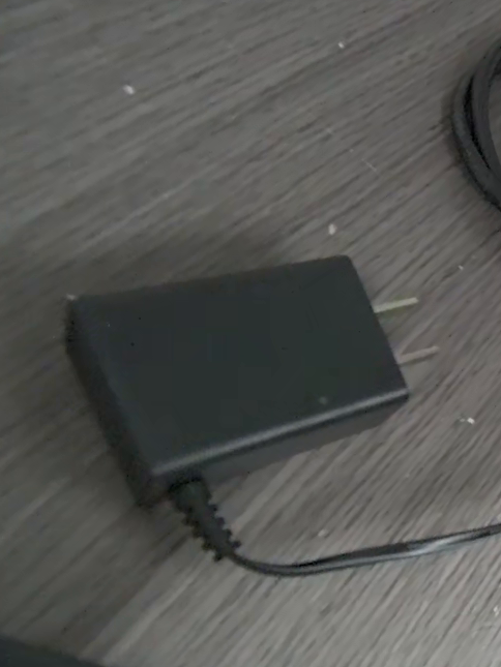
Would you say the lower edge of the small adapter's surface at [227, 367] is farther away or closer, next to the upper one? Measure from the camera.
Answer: closer
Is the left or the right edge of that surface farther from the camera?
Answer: the right edge
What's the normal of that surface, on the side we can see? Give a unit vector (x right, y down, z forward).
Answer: (0.16, -0.37, -0.92)
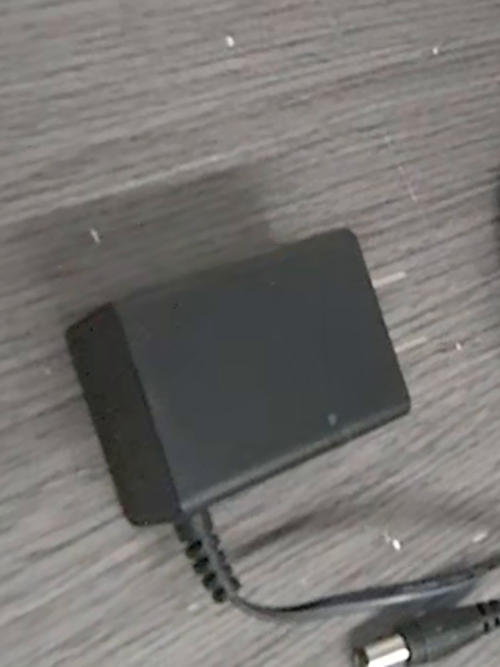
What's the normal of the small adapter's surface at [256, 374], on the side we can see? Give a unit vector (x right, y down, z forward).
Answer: (0.44, -0.22, -0.87)
